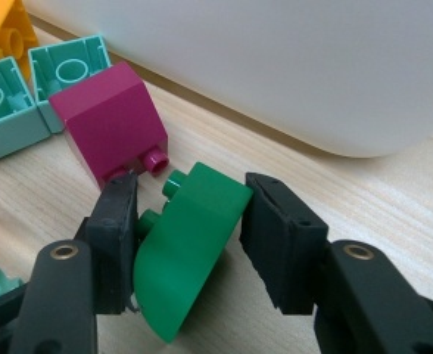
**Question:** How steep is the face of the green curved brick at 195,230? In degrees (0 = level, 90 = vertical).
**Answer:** 3°

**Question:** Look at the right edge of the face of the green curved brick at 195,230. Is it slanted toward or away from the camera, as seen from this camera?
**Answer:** away

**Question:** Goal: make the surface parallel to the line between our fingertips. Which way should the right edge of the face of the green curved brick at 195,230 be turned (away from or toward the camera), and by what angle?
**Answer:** turn it toward the camera by 2°

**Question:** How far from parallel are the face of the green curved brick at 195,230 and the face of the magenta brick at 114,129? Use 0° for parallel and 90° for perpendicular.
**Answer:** 53°

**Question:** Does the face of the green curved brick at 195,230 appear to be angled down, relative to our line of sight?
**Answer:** no

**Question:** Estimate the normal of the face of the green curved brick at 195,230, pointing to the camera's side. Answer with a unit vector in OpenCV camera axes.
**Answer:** [0.18, -0.50, -0.84]

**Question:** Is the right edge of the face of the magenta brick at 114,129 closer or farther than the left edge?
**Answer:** farther

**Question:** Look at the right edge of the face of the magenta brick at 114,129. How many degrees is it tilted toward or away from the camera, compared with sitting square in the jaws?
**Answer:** away by 23°

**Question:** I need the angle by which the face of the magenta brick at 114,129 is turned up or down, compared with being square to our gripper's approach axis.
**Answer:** down by 1°

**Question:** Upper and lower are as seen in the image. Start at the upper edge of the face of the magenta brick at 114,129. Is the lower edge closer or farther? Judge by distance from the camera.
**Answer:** farther

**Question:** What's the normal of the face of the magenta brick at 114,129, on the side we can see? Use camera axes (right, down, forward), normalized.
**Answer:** [0.54, 0.31, -0.78]

